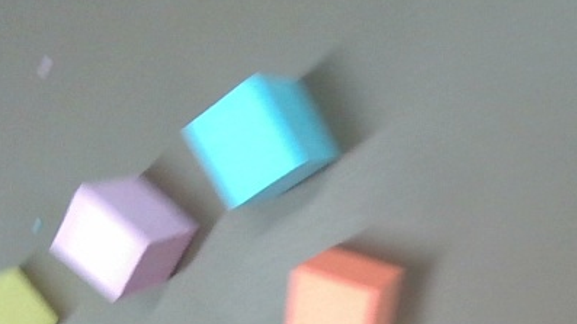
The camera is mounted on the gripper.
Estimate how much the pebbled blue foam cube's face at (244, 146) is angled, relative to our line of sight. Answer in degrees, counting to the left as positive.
30
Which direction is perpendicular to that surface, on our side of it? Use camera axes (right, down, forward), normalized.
[-0.45, 0.08, -0.89]
